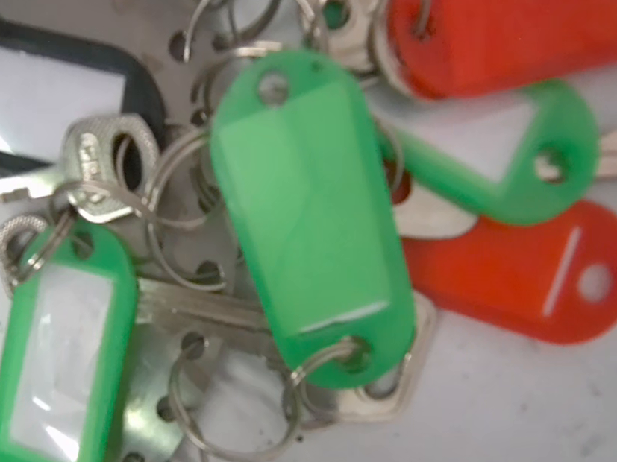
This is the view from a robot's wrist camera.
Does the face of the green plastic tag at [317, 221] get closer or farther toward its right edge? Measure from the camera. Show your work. Normal (right, down, forward): (0.14, -0.01, -0.99)
Result: Farther.
